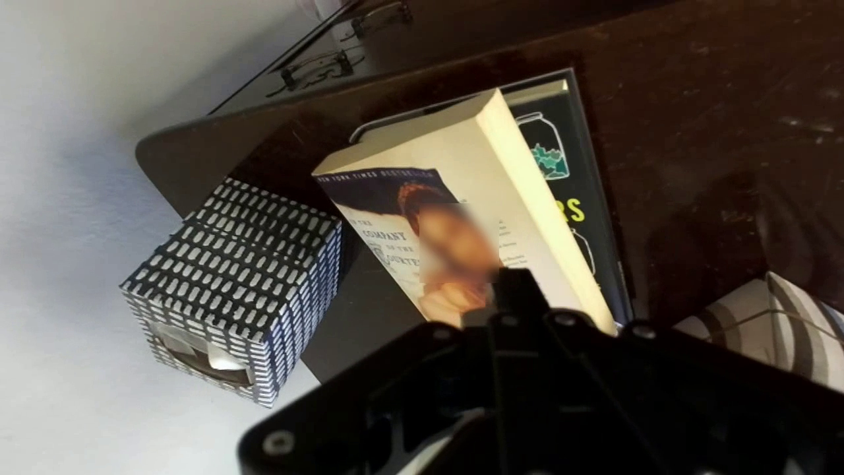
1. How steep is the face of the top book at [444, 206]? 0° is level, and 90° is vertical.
6°
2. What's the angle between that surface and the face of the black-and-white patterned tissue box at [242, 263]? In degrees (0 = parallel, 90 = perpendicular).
87°
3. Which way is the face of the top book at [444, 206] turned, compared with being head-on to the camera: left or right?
left
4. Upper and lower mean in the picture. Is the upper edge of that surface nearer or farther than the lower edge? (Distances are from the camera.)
nearer
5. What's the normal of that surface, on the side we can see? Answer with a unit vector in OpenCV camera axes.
x=-0.40, y=0.62, z=-0.68
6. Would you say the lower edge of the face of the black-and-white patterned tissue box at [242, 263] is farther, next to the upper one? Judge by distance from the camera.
no
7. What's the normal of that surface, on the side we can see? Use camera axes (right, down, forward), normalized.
x=0.15, y=-0.64, z=-0.76
